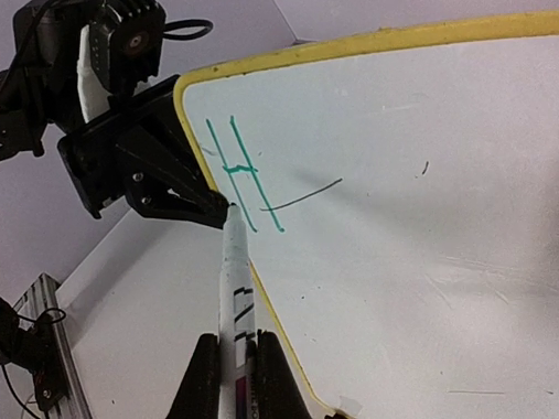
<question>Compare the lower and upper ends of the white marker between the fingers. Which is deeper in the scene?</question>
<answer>upper</answer>
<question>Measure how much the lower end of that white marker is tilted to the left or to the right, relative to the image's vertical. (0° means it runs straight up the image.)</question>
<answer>right by 1°</answer>
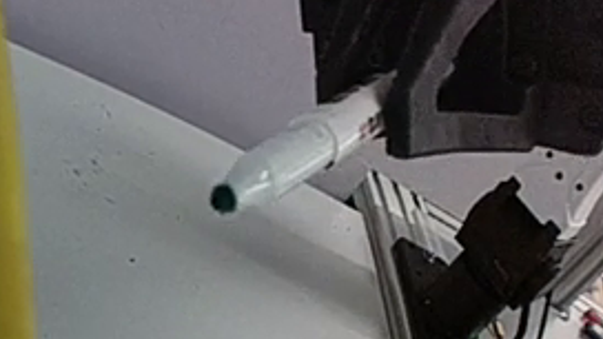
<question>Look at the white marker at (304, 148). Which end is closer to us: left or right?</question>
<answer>left</answer>
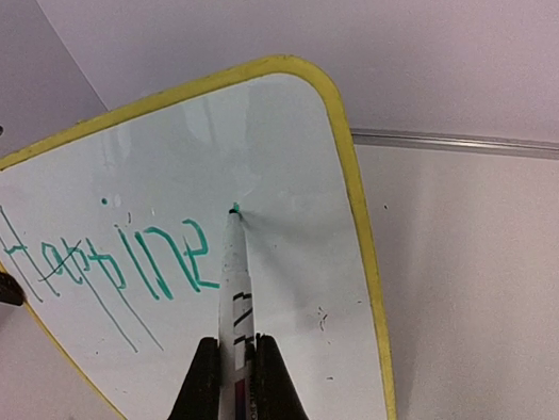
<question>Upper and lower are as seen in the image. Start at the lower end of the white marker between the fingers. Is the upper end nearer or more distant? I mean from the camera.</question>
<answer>more distant</answer>
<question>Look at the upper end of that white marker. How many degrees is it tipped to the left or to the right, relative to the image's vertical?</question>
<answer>left by 1°</answer>
